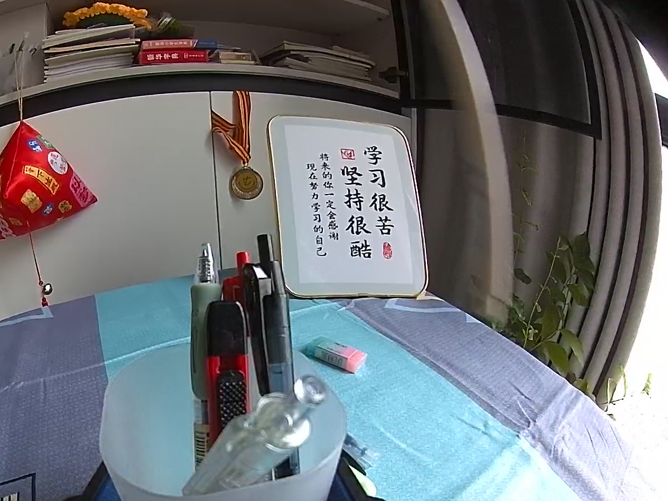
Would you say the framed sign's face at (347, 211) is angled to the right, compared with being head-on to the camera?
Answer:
Yes
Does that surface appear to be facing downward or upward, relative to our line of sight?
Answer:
Up
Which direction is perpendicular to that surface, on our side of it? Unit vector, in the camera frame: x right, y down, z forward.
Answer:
[0.30, -0.18, -0.94]
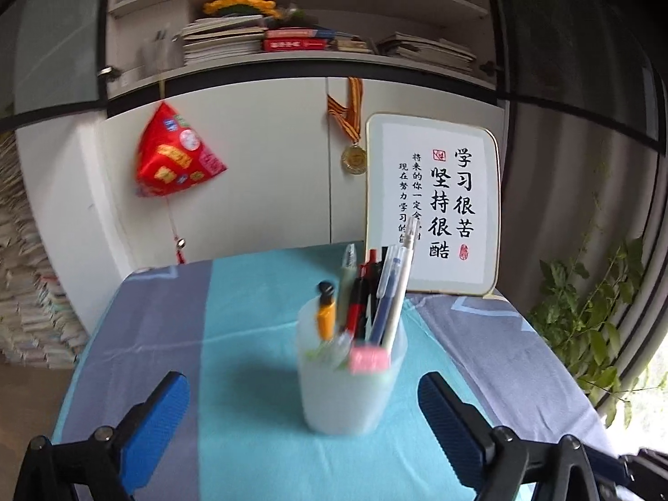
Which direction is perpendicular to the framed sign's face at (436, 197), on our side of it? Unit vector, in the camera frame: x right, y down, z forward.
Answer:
[-0.06, 0.04, -1.00]
